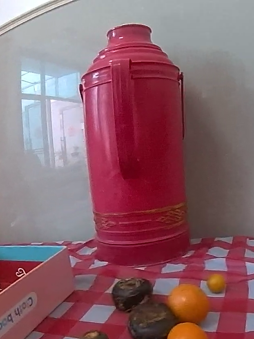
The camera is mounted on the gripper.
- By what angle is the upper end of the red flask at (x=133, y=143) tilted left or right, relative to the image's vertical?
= Left by 5°.
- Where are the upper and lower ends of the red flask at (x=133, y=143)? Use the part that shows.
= (x=126, y=24) and (x=146, y=264)
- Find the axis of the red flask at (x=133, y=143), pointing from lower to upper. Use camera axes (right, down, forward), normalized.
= [-0.12, -0.99, -0.09]
